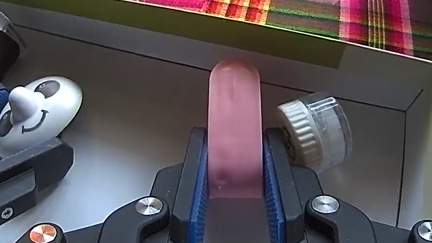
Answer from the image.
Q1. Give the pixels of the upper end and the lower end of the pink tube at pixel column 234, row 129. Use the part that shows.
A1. column 233, row 59 and column 234, row 198

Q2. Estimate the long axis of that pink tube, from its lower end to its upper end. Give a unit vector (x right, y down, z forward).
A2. [0.01, -0.96, 0.29]

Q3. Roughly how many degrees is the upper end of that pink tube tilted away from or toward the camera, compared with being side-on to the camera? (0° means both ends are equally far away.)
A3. away by 16°

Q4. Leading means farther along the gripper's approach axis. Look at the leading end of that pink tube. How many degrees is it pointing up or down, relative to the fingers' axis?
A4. up by 47°

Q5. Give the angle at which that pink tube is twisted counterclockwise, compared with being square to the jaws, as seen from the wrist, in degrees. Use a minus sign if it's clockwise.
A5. 0

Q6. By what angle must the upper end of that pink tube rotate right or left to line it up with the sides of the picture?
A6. 0°

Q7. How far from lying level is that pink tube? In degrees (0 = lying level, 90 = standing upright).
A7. 8°

